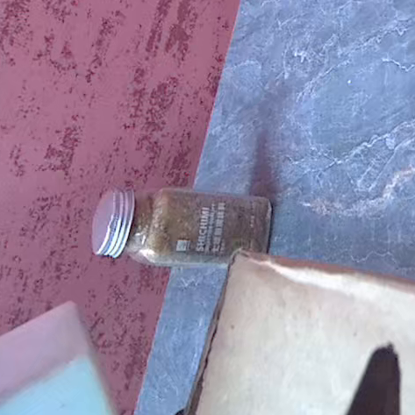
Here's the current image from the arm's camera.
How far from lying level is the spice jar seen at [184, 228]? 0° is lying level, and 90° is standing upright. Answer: 85°
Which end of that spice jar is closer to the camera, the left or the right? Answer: Left
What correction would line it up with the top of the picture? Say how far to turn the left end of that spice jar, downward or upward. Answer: 0°
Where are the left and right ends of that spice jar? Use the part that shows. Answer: [91, 228] and [269, 227]
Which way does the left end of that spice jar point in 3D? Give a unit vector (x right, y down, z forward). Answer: (-0.94, -0.06, -0.34)
